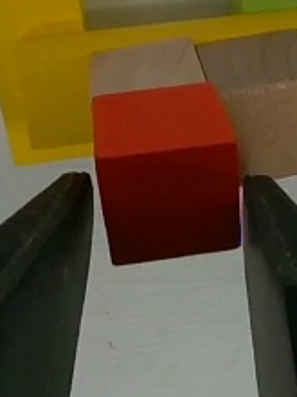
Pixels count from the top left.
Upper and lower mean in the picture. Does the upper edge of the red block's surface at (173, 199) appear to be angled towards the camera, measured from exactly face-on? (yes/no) Yes.
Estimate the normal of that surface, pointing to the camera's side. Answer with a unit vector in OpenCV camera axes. x=0.08, y=0.57, z=-0.82
